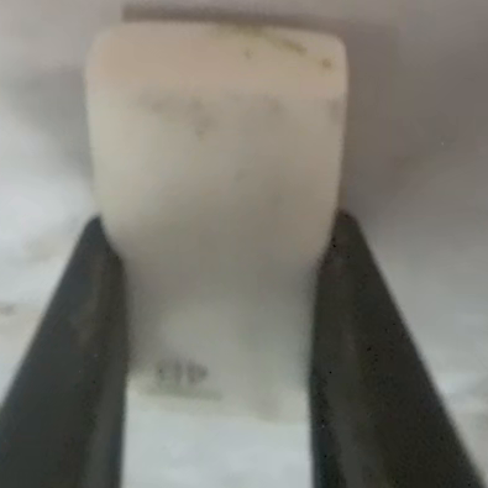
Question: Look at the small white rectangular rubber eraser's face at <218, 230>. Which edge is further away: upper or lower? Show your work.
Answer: Normal (right, down, forward): x=-0.08, y=0.69, z=-0.72
Result: Lower.

